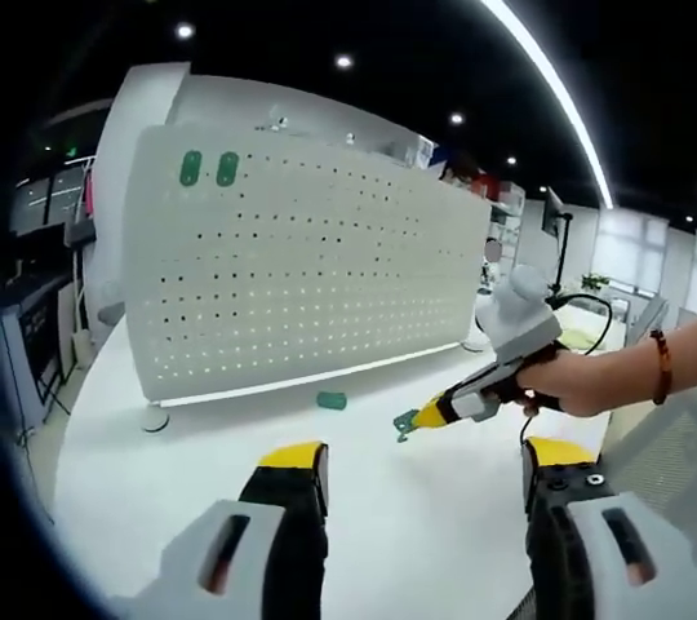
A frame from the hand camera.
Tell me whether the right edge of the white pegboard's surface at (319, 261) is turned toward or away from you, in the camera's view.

away

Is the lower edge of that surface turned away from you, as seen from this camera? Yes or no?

yes

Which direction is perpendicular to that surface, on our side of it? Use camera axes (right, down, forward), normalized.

x=0.50, y=0.28, z=-0.82

